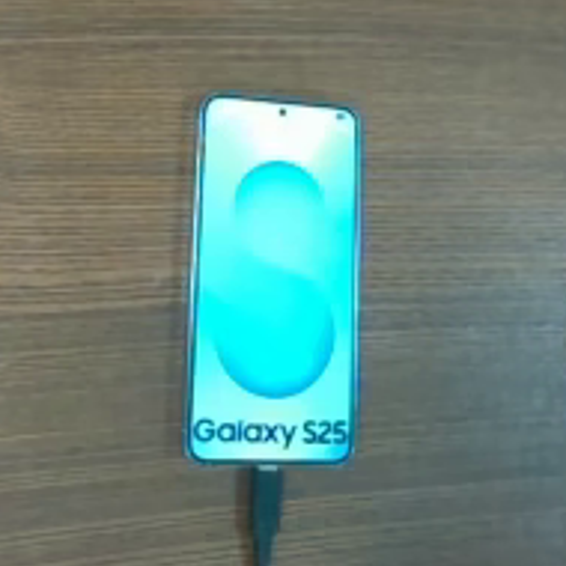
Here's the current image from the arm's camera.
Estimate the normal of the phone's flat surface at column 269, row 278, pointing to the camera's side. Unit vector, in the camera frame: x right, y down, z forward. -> x=0.33, y=-0.01, z=-0.95
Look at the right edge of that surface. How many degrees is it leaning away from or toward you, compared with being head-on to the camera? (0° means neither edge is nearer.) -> Away from me by 18°.
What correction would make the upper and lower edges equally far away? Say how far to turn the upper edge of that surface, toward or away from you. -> Turn it toward me by 1°.
